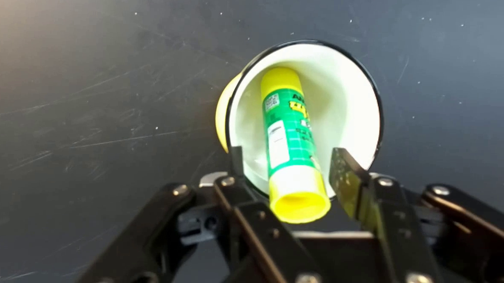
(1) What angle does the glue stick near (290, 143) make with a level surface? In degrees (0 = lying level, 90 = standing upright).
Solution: 50°
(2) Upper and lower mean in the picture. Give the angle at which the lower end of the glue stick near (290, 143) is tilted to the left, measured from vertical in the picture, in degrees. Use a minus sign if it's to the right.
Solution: -10
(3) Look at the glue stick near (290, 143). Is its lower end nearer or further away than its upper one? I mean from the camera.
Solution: nearer
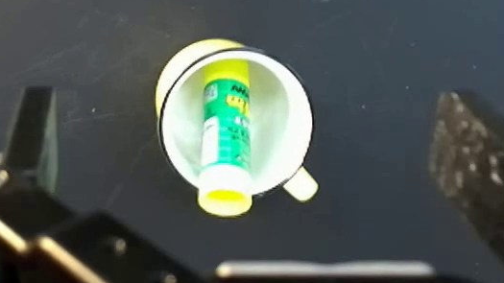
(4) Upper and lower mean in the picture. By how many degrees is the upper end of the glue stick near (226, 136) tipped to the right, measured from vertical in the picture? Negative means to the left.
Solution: 0
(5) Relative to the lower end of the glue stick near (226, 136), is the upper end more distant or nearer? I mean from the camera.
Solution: more distant
